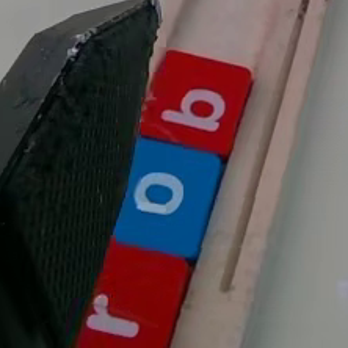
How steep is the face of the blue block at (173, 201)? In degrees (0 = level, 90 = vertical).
3°
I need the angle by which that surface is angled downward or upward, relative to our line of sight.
18° upward
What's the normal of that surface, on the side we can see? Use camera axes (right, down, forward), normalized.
(-0.06, -0.34, -0.94)
